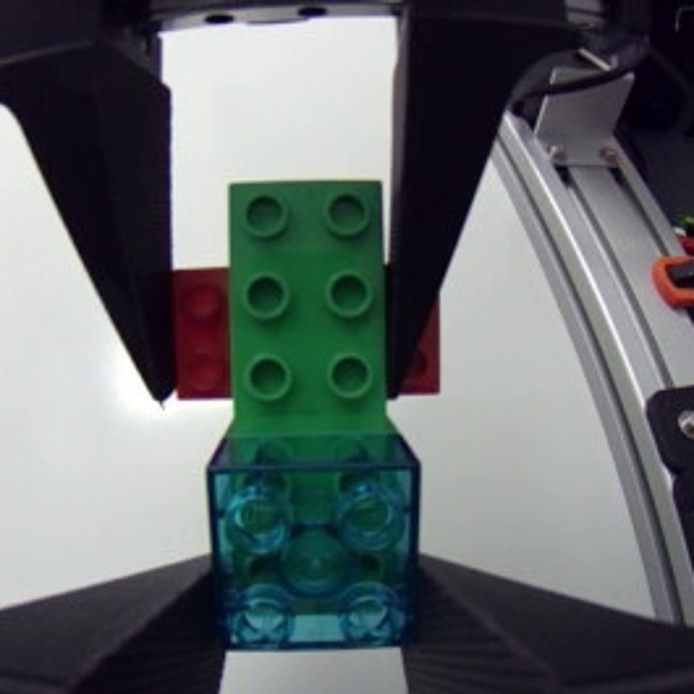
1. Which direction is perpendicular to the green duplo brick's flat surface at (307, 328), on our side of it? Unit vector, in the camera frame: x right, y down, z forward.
[0.03, -0.05, -1.00]
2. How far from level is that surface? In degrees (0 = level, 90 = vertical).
29 degrees
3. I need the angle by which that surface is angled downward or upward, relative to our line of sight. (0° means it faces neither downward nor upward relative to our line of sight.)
4 degrees up
